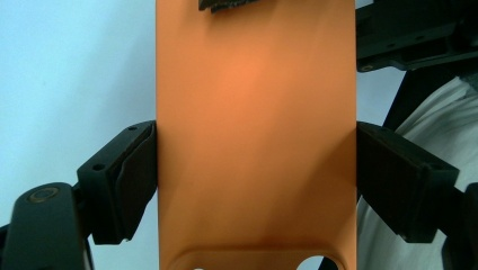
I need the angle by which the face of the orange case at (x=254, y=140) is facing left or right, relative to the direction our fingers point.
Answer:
2 deg right
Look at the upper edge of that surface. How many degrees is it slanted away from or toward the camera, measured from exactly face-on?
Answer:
2 deg toward
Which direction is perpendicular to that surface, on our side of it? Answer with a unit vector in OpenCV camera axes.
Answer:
x=0.04, y=0.02, z=-1.00
